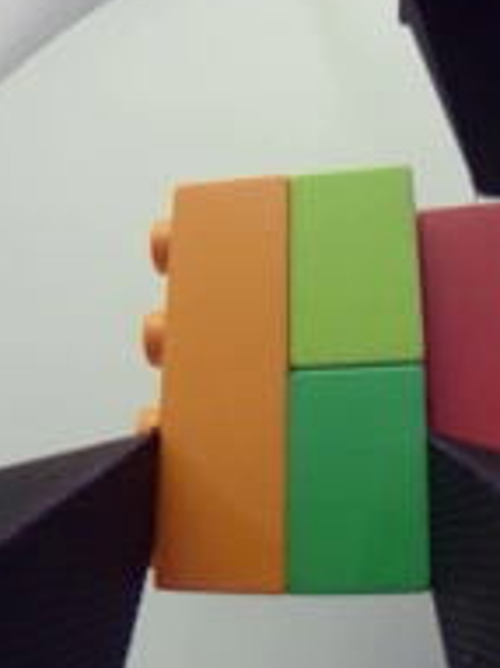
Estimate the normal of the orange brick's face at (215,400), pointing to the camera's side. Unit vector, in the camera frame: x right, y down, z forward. (-0.21, -0.31, -0.93)
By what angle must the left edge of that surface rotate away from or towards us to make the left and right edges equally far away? Turn it 15° towards us
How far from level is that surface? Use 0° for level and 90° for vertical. 26°
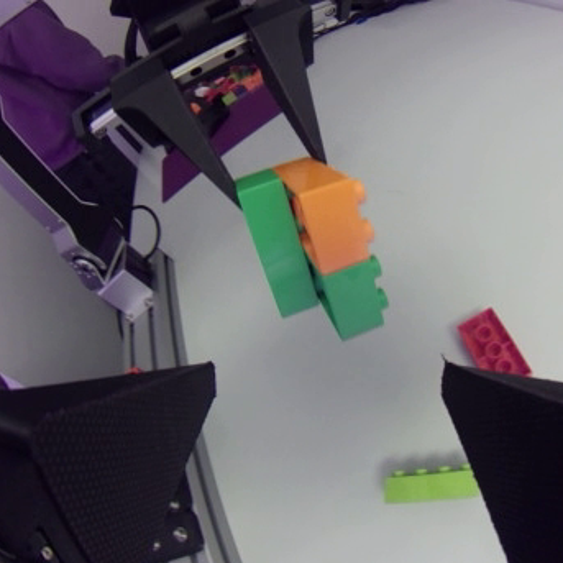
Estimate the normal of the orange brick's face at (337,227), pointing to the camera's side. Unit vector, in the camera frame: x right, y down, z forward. (0.19, 0.44, -0.88)
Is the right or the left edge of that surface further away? Right
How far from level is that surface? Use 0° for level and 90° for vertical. 75°
